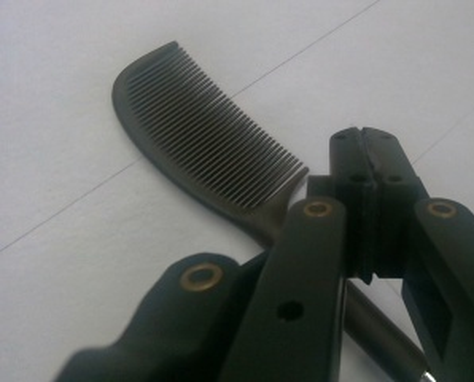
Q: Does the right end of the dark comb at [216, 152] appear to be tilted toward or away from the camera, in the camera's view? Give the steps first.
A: Ends: right [293, 222]; left [125, 69]
Axis, left to right (right, down, forward): x=0.70, y=0.66, z=-0.27
Result: toward
